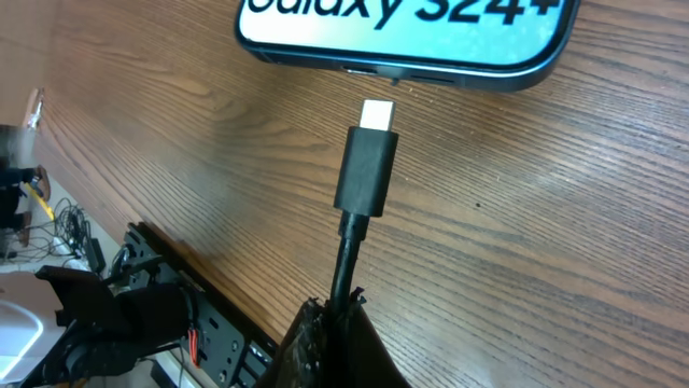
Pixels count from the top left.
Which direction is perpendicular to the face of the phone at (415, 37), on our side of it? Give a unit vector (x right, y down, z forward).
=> [-0.39, -0.10, -0.91]
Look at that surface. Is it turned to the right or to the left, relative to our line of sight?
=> left
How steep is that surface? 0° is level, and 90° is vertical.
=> 8°
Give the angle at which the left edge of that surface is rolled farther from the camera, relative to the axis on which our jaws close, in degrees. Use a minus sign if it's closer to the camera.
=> 23
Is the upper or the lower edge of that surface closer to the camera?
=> lower
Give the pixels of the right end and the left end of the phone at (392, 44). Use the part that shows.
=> (564, 57) and (235, 33)
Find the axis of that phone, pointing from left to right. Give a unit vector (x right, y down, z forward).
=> [0.88, 0.24, -0.40]
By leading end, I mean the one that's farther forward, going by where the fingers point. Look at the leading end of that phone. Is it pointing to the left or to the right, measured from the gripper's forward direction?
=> left
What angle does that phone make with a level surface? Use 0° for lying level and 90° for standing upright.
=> 6°
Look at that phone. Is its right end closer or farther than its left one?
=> closer
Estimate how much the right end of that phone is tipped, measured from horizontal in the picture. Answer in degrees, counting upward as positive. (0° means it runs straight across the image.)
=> -4
